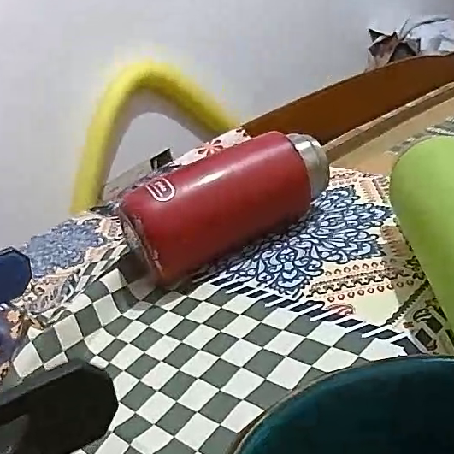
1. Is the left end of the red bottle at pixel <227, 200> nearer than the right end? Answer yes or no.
yes
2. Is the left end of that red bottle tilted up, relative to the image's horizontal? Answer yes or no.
no
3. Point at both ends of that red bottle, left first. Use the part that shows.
<130, 248> and <326, 159>
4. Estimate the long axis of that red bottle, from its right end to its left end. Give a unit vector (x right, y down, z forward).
x=-0.86, y=0.39, z=-0.32
